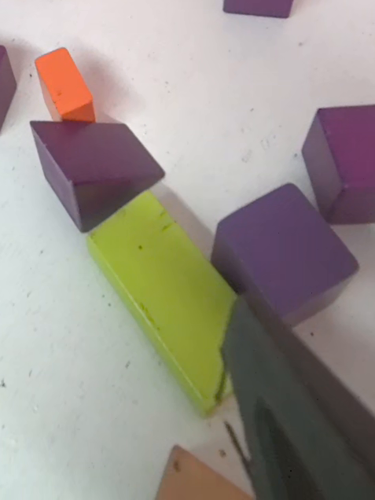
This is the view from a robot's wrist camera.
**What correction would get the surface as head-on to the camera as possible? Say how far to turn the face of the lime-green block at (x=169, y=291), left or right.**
turn it 2° left

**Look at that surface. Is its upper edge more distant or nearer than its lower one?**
more distant

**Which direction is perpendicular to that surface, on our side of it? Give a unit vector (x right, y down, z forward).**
(0.06, -0.32, -0.94)

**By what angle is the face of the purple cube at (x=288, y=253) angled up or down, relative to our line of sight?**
17° up

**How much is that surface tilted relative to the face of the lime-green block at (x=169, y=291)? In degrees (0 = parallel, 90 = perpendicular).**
3°

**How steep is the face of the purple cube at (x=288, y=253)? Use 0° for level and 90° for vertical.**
4°

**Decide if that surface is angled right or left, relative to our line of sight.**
right

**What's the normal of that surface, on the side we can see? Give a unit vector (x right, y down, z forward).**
(0.08, -0.27, -0.96)

